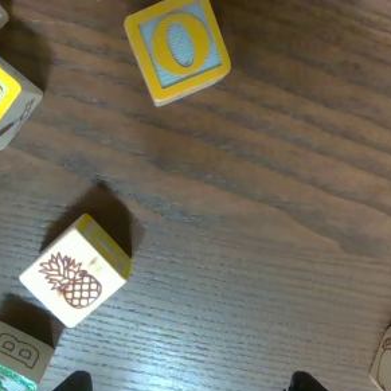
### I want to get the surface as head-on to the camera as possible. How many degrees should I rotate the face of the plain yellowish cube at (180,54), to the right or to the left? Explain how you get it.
Normal (right, down, forward): (0.08, 0.15, -0.99)
Result: turn it 3 degrees left

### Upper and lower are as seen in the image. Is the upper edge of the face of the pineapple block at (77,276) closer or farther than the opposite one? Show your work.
Normal (right, down, forward): (0.08, 0.14, -0.99)
Result: closer

